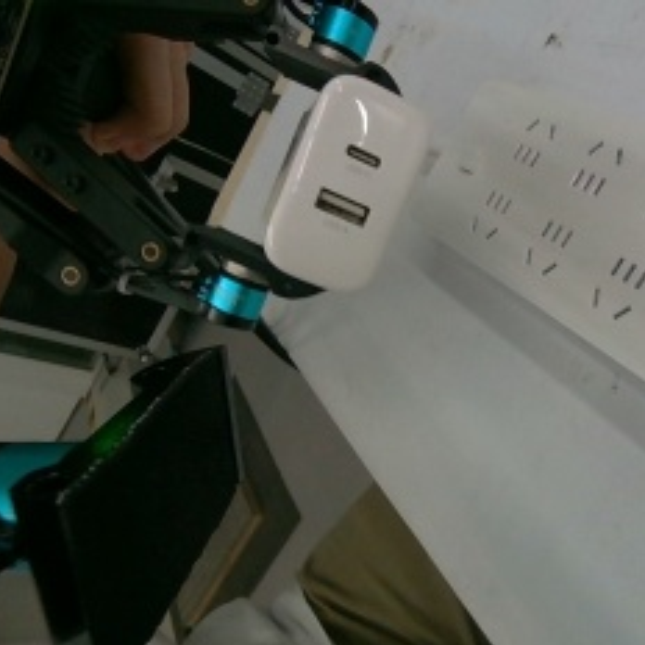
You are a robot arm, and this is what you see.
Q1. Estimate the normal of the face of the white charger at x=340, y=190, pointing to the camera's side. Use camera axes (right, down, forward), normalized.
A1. (-0.05, 0.17, -0.98)

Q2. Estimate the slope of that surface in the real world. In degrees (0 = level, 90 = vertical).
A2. 59 deg

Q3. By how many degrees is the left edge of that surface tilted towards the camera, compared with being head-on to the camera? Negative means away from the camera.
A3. -1

